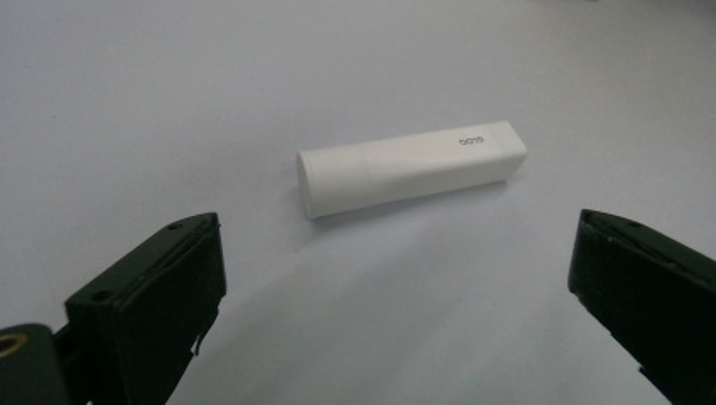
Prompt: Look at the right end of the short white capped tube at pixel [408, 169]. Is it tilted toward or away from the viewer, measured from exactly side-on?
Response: Away.

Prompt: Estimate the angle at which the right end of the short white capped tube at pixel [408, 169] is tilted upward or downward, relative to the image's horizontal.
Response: 12° up.

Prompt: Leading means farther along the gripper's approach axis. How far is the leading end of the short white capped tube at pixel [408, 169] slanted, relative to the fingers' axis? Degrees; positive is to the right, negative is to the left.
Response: 72

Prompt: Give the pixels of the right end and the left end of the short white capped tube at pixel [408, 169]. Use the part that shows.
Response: [525, 144] and [300, 192]

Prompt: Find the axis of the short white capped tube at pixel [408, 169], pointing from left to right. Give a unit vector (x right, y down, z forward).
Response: [0.94, -0.22, 0.26]

